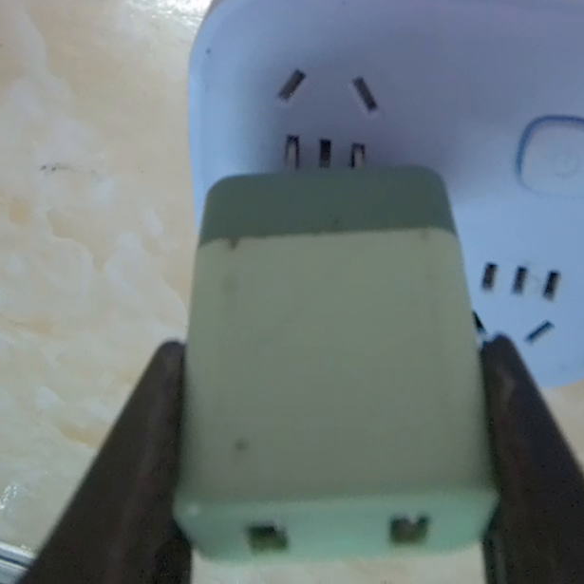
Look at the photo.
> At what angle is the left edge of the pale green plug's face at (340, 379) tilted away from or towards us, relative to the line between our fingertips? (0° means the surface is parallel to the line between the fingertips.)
1 deg away from us
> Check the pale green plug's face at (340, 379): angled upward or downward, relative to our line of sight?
upward
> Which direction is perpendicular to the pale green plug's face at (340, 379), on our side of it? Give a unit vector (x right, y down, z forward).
x=-0.05, y=-0.41, z=-0.91
